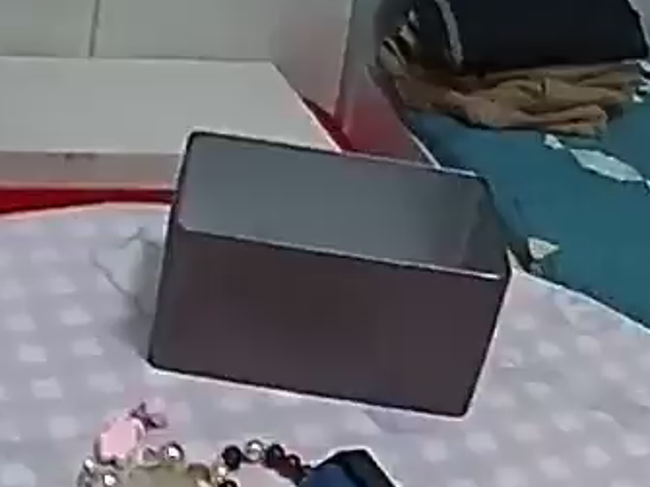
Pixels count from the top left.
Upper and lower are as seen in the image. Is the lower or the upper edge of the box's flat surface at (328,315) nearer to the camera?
the upper edge
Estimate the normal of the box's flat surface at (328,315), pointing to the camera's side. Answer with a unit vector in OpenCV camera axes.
(0.00, 0.46, -0.89)
